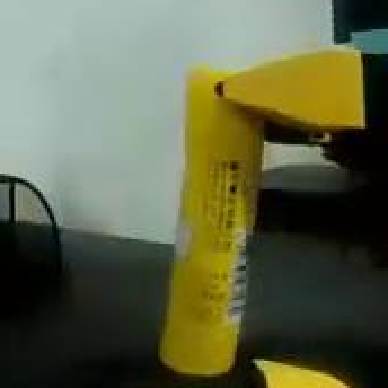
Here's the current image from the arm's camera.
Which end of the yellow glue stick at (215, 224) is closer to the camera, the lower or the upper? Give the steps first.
Ends: upper (221, 71); lower (196, 376)
Axis, lower to upper (right, down, forward): [0.06, -0.99, -0.11]
Result: upper
